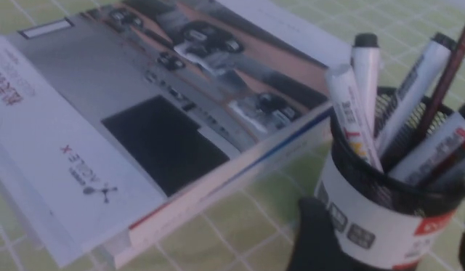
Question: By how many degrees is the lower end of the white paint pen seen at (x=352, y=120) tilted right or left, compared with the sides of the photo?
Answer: 22° right.

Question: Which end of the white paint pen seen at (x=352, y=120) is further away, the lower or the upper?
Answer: Lower.

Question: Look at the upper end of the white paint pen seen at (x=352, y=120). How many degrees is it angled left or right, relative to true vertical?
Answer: 34° left.

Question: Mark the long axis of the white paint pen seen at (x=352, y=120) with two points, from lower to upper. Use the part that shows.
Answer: (x=374, y=173) and (x=331, y=67)

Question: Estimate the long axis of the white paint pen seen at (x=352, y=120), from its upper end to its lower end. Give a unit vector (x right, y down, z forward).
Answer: x=0.44, y=0.80, z=0.41

